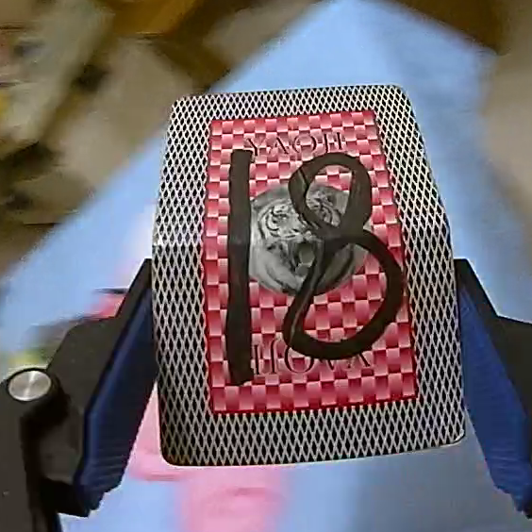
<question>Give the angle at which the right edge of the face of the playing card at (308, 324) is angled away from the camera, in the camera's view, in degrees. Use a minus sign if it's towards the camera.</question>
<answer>-1</answer>
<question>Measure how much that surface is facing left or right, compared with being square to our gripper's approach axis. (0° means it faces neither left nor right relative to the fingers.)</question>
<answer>3 degrees left</answer>
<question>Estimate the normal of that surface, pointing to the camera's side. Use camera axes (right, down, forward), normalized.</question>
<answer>x=-0.09, y=-0.23, z=-0.97</answer>
